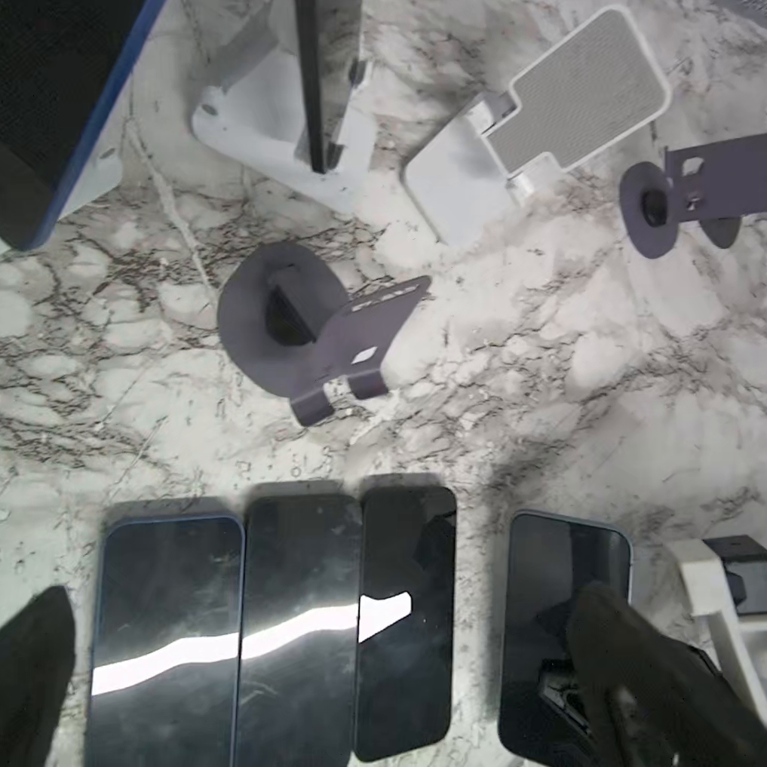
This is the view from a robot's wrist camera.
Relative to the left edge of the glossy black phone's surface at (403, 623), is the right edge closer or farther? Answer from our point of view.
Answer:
farther
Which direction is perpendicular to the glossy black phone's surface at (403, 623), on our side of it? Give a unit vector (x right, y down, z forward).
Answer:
(0.52, 0.02, -0.85)
